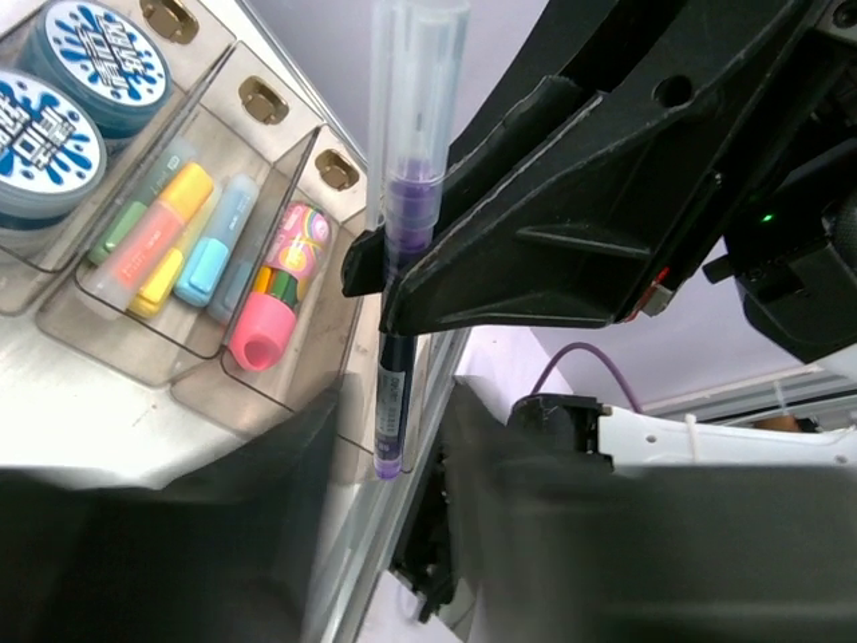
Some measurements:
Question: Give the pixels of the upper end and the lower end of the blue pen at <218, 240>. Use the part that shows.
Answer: <249, 177> and <188, 303>

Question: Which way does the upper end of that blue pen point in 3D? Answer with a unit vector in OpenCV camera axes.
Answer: x=0.07, y=-0.77, z=0.64

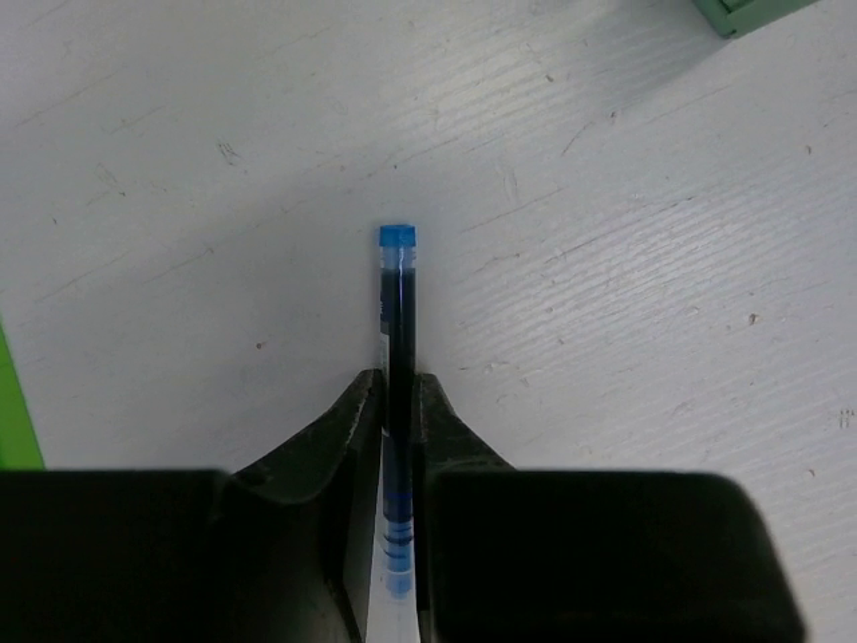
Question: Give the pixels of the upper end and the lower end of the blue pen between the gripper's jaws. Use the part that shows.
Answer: <397, 225> and <398, 596>

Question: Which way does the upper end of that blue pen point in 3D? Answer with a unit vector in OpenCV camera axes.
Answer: x=0.01, y=-0.98, z=-0.21

